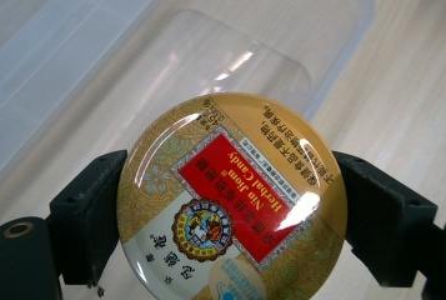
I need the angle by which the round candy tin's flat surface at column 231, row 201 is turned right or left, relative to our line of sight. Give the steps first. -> Normal (right, down, forward): [0.08, -0.12, -0.99]
Result: 6° right.
